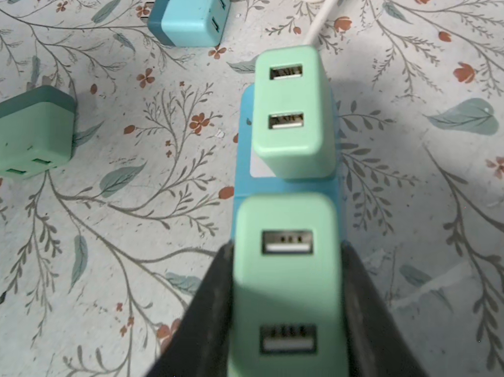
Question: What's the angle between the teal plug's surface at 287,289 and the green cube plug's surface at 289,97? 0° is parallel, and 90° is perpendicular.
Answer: 11 degrees.

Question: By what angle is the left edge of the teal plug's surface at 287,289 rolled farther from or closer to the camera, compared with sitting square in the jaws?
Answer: 2 degrees farther from the camera.

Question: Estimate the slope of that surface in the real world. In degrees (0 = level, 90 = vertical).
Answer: 11 degrees.

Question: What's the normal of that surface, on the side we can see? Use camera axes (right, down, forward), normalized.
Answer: [-0.13, -0.14, -0.98]

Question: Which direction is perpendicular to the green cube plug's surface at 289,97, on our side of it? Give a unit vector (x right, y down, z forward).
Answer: [-0.32, -0.17, -0.93]

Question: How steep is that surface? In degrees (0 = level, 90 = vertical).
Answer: 1 degree.

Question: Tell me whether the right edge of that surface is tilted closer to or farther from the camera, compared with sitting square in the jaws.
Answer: Closer to the camera.

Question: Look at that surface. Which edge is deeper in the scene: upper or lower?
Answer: The upper edge.

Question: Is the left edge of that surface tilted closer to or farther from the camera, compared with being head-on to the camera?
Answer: Farther from the camera.

